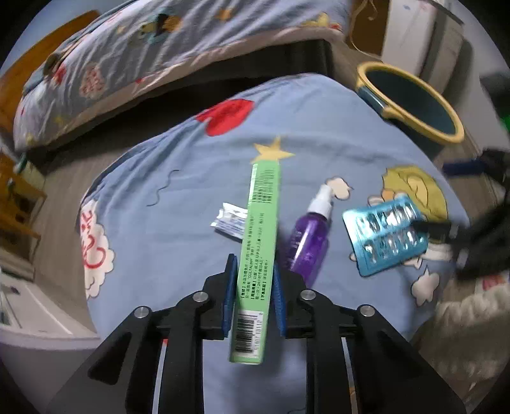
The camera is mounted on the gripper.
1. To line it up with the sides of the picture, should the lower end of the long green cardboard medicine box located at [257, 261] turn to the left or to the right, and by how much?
Turn it 6 deg to the right.
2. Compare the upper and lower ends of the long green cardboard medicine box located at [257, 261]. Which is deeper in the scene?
The upper end.
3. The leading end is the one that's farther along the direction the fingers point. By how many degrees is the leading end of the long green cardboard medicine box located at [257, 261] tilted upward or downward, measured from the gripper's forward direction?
52 deg upward.
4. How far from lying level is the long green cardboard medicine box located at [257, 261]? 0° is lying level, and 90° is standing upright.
1 deg.
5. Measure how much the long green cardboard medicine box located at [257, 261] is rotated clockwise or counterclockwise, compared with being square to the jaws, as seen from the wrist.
7 deg clockwise.
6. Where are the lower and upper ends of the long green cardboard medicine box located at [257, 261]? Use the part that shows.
[246, 364] and [267, 157]
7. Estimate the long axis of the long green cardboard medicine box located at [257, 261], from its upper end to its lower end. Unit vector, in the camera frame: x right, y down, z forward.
(-0.10, 0.91, -0.40)
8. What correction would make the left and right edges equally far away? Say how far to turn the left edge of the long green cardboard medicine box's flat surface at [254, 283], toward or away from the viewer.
Turn it 2 deg away from the viewer.
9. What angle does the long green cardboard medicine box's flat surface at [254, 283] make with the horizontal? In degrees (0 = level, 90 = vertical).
8 deg.
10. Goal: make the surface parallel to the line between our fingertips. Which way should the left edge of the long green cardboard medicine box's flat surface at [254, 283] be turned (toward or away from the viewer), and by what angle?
Turn it 1 deg away from the viewer.
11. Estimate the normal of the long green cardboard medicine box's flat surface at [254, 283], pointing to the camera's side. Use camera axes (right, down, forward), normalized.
(0.03, -0.40, -0.91)
